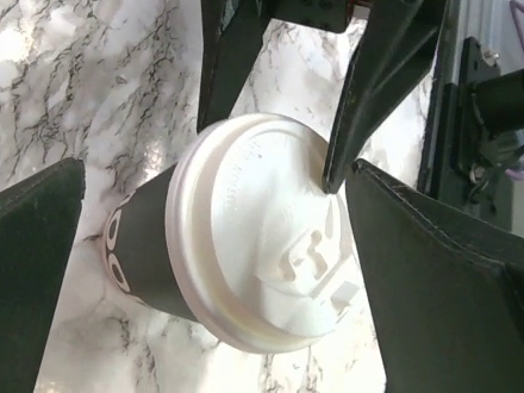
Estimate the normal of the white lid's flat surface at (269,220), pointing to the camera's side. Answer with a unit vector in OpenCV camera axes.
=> (0.65, -0.20, -0.73)
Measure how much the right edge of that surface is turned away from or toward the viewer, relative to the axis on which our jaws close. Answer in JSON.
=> {"direction": "away", "degrees": 37}
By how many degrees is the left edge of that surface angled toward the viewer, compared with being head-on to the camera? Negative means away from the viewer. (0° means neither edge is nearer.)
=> 42
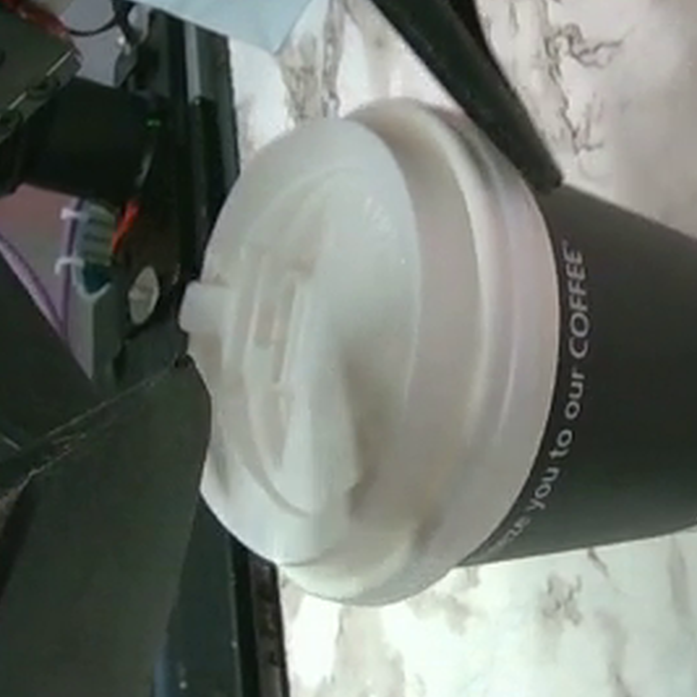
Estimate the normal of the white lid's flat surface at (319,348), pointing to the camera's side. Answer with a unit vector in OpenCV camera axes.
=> (-0.82, -0.12, -0.55)
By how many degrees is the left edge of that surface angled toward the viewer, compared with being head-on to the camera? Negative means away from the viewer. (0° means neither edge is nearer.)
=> -58
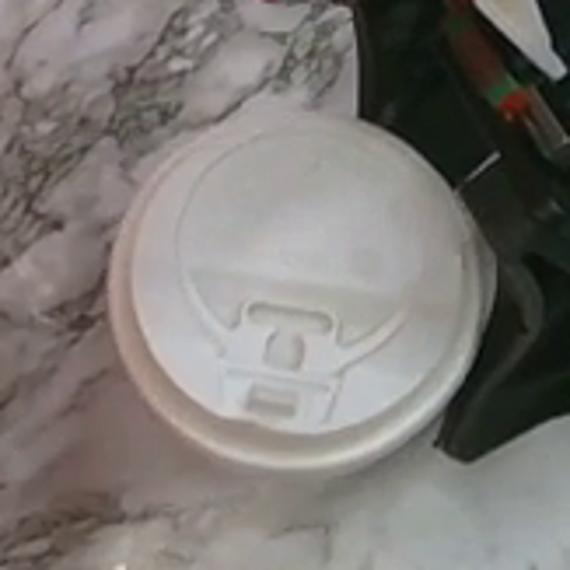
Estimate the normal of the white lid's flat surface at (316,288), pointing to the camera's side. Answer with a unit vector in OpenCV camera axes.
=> (0.02, -0.32, -0.95)
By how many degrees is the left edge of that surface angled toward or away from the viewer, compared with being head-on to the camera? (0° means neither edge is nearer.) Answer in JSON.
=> {"direction": "toward", "degrees": 3}
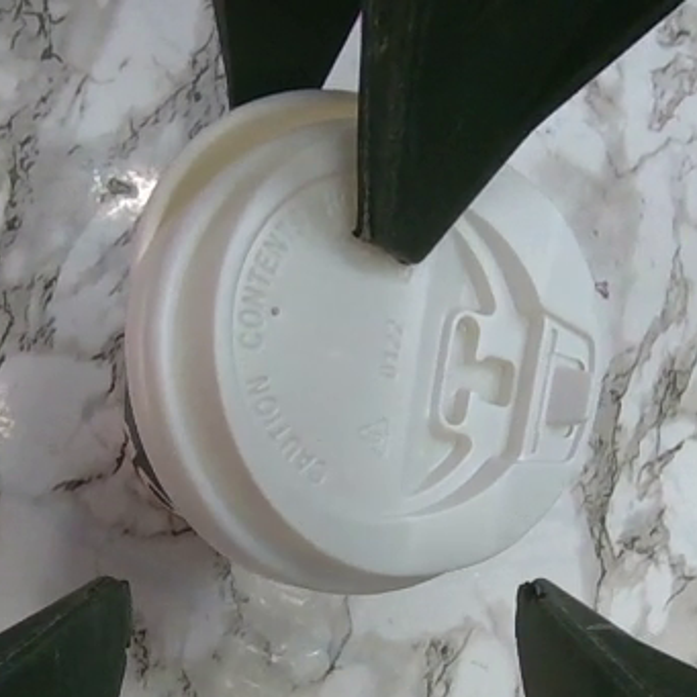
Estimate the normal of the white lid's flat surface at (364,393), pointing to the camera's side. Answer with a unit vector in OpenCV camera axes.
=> (0.41, -0.16, -0.90)
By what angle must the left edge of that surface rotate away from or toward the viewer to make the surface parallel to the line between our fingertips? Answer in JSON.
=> {"turn": "away", "degrees": 25}
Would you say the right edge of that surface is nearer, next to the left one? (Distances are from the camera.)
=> No
